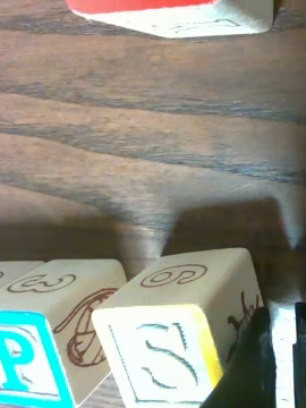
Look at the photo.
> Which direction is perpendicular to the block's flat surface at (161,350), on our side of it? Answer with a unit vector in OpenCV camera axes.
[-0.50, 0.26, -0.83]
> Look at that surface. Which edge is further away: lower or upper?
the lower edge
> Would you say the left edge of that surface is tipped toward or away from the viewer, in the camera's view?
away
